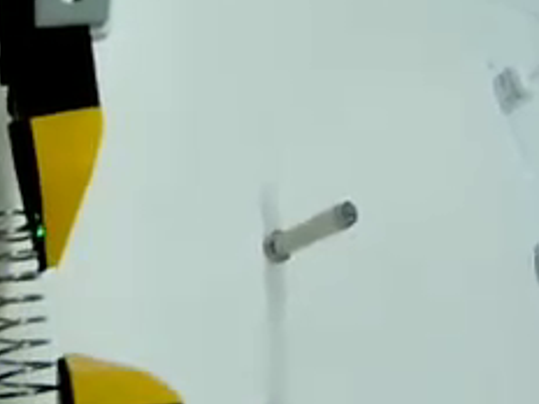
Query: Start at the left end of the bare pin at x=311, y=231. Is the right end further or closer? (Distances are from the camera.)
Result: Closer
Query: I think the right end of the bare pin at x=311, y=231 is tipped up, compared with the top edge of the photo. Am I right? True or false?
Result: True
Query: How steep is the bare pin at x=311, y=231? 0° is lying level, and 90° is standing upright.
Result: 90°
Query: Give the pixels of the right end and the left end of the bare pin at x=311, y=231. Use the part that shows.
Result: x=357, y=208 and x=264, y=252
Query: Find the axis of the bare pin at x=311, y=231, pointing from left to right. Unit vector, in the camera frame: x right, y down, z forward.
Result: (0.54, -0.31, -0.78)
